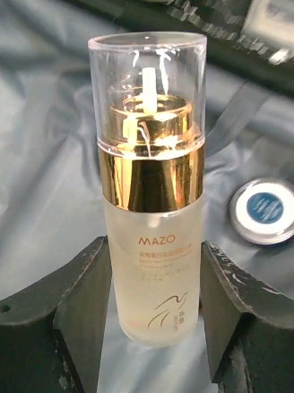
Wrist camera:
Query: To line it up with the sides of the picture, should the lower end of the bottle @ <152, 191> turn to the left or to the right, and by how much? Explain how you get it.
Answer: Ends: lower <156, 346>; upper <147, 32>
Result: Turn it to the left by 2 degrees.
